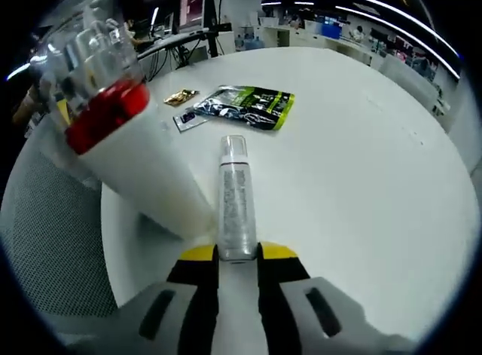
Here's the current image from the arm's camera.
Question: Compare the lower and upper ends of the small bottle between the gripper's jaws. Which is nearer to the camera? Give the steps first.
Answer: Ends: upper <232, 135>; lower <239, 260>
Axis, lower to upper (right, down, forward): (-0.06, -0.81, 0.59)
Result: lower

